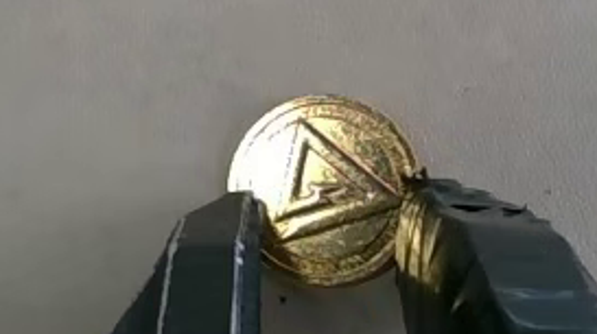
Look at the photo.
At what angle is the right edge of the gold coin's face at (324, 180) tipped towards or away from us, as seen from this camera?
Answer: 2 degrees away
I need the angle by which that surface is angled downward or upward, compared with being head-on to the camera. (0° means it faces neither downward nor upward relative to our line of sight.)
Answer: 2 degrees up
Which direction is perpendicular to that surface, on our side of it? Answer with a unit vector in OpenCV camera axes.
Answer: (0.00, -0.05, -1.00)
